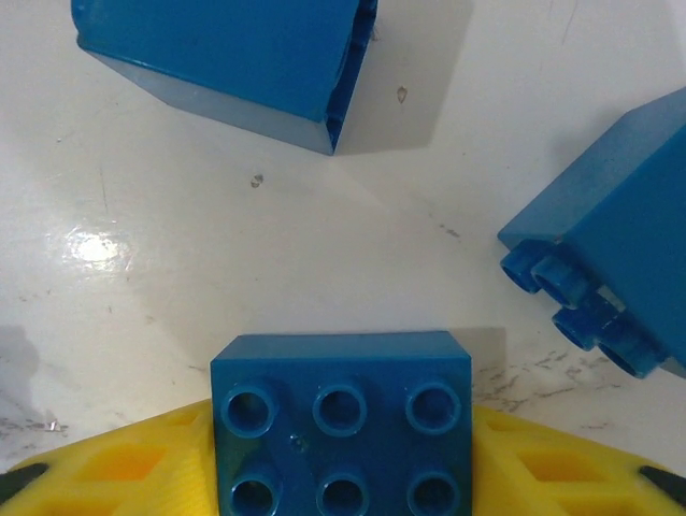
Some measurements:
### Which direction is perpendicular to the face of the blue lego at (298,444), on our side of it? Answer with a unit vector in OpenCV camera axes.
(-0.06, 0.00, -1.00)

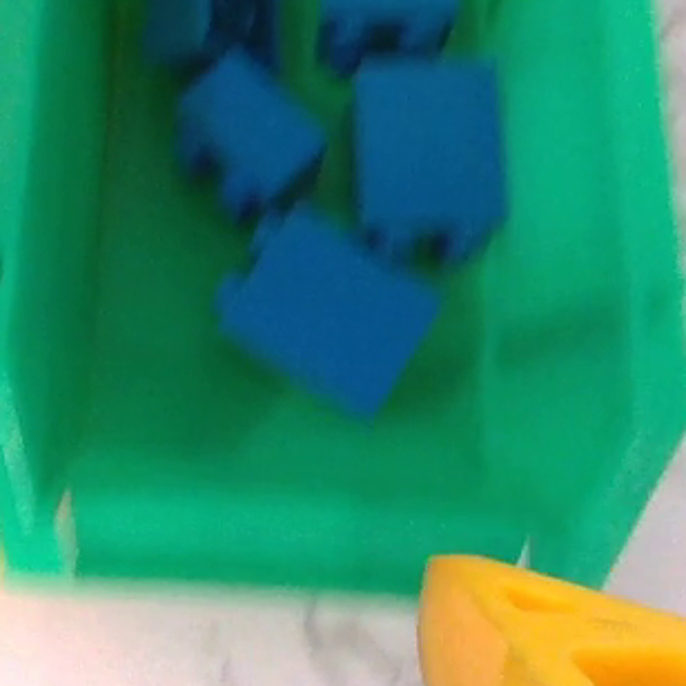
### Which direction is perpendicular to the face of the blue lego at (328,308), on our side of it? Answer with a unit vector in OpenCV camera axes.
(0.13, -0.09, -0.99)

